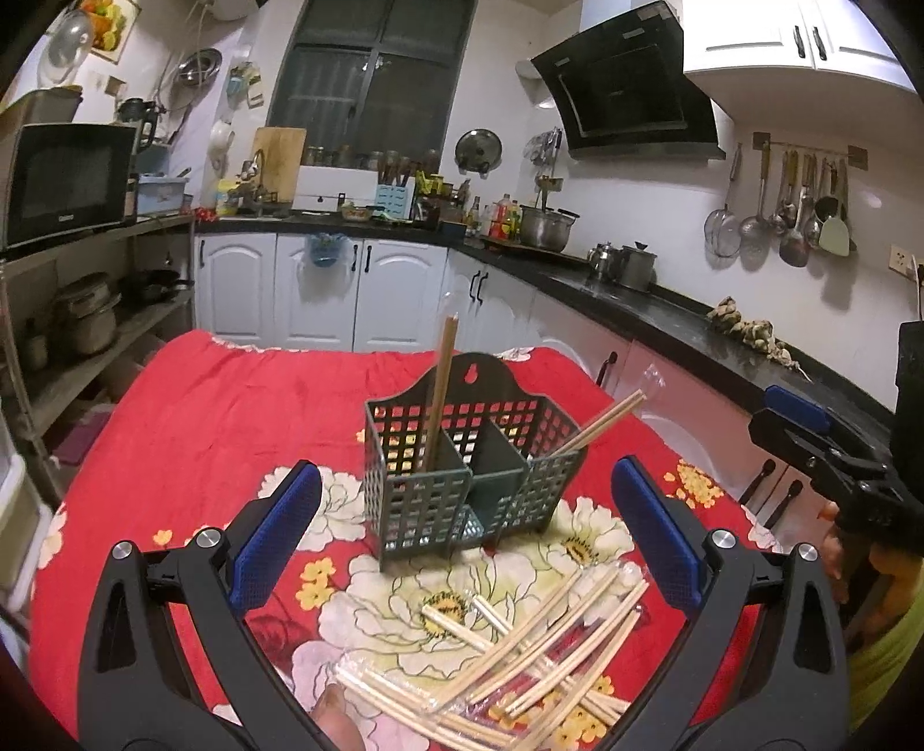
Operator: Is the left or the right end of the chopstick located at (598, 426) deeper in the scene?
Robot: The left end
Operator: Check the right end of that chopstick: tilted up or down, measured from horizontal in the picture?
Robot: Up
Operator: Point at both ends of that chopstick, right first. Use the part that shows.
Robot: (643, 392) and (552, 458)
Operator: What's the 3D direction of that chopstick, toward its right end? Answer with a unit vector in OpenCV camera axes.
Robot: x=0.57, y=-0.60, z=-0.56
